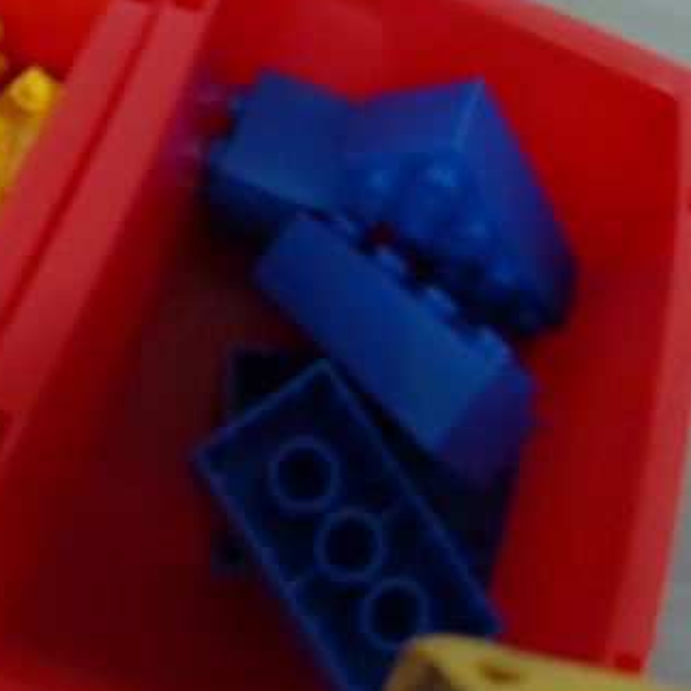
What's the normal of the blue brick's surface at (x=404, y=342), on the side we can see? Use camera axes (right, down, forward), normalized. x=-0.42, y=-0.41, z=-0.81
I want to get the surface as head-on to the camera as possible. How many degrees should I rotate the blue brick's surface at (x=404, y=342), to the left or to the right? turn it 23° to the right
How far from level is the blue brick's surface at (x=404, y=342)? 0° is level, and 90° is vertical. 37°
